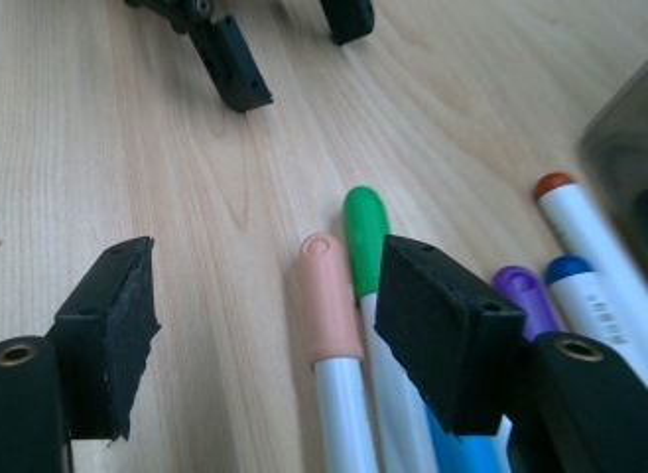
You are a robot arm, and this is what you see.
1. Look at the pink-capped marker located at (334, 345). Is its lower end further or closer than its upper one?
closer
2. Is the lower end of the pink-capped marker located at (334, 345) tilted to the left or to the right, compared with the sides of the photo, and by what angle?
to the right by 7°
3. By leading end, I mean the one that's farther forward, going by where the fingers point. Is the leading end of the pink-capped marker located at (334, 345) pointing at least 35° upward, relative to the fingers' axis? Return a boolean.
true
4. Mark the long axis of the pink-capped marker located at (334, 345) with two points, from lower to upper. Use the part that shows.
(350, 472) and (319, 233)
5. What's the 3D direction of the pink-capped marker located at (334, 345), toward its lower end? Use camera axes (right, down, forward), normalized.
x=0.12, y=0.88, z=-0.47
